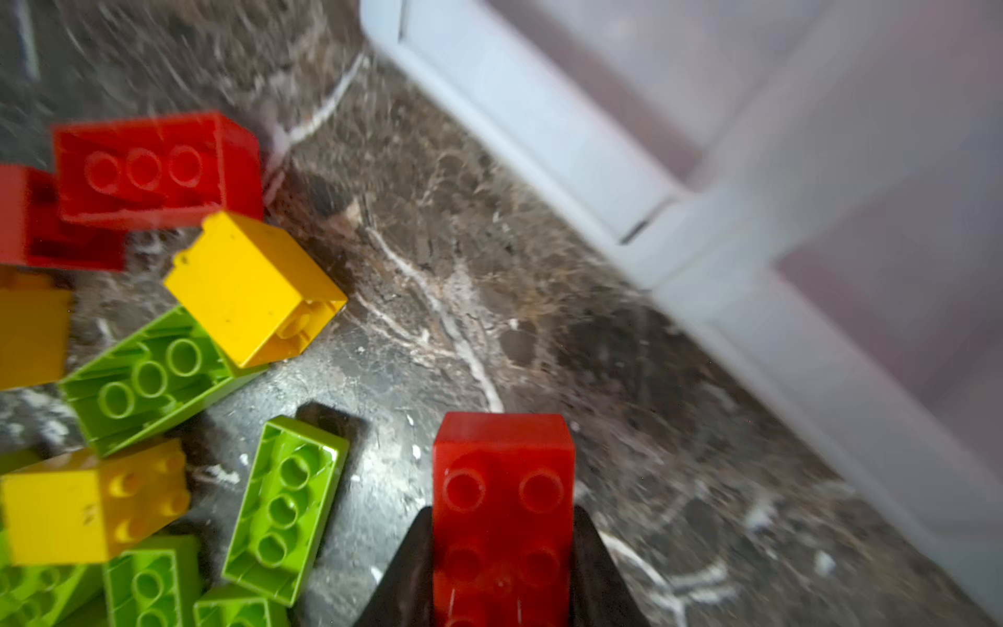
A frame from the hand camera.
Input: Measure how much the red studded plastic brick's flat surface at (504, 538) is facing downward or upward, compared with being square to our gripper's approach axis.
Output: 26° up
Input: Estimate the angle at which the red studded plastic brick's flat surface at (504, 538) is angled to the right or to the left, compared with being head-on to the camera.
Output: 1° left
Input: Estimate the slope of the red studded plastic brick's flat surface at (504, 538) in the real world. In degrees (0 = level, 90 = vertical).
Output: 4°
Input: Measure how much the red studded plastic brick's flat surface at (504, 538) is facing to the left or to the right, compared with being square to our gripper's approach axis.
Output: 2° left
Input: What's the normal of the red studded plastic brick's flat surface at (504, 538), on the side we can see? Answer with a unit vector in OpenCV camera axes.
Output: [-0.02, -0.01, -1.00]
